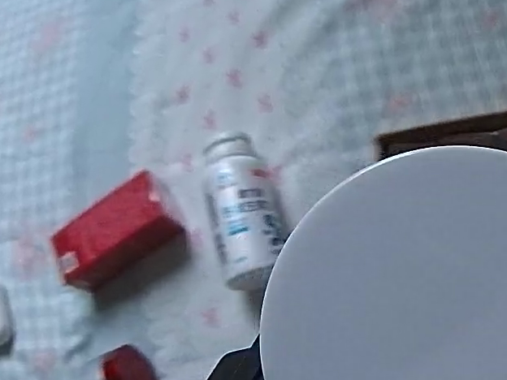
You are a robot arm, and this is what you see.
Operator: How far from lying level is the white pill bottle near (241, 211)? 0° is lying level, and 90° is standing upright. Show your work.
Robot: Ends: lower (257, 290); upper (229, 132)
Axis, upper to lower (right, down, forward): [0.17, 0.89, -0.42]
Up: [-0.29, -0.31, -0.91]
Result: 3°
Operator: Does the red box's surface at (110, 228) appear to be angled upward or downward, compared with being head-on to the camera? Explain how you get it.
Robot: Normal (right, down, forward): [-0.25, -0.29, -0.92]
Result: up
